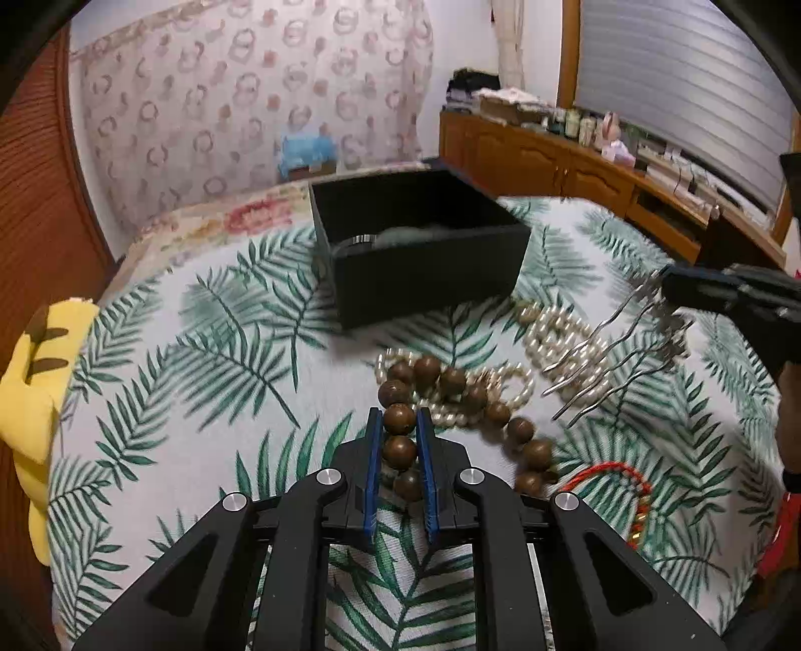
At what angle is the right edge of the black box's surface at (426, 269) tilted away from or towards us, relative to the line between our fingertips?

Away by 19°

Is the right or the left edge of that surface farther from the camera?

Right

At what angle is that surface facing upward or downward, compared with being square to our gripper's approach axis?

Down by 34°

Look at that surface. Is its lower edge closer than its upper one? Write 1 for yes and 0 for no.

0

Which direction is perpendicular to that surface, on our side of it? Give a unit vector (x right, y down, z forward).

x=0.33, y=0.68, z=-0.65

